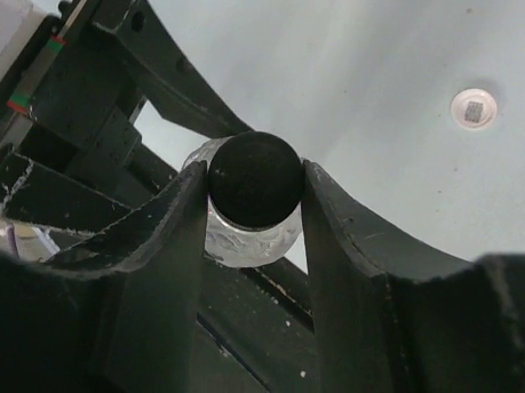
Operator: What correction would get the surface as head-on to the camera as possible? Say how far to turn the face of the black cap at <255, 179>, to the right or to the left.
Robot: turn it to the left by 2 deg
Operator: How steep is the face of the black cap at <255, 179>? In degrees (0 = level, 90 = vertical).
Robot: 29 deg
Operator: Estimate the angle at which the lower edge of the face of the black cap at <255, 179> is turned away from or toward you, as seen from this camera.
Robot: toward me by 5 deg
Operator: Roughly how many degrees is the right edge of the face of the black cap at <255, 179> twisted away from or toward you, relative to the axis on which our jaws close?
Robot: away from me by 3 deg
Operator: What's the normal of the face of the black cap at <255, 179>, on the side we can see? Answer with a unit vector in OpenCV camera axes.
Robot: (0.05, -0.05, -1.00)
